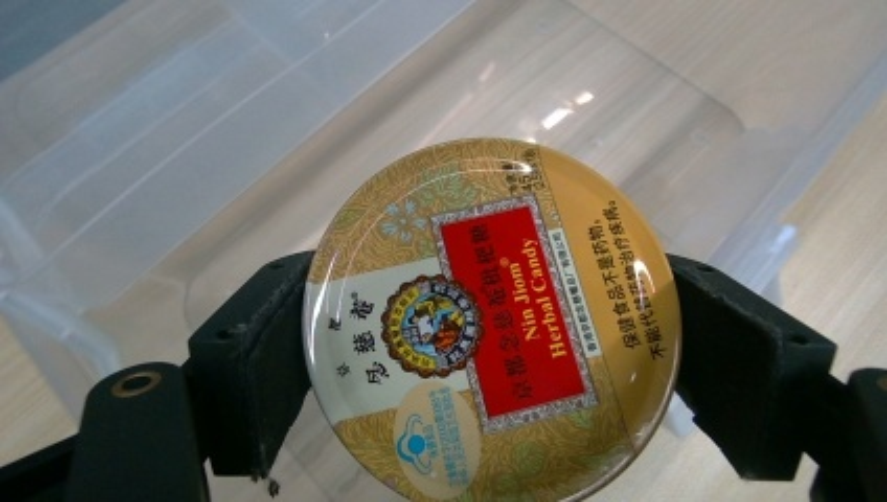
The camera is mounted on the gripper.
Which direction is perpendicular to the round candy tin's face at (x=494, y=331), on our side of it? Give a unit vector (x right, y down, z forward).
(0.01, -0.18, -0.98)
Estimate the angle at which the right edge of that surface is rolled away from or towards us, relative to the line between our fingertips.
away from us by 1°
